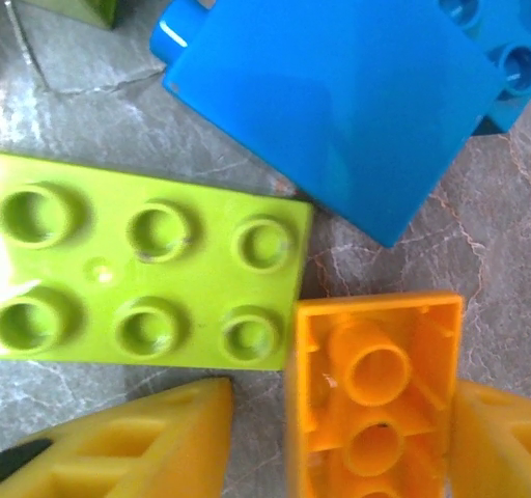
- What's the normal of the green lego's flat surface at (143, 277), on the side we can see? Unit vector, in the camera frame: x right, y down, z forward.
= [0.12, 0.20, -0.97]
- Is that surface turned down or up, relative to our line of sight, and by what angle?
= 15 degrees down
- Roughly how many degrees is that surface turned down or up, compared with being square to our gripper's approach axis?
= 14 degrees up
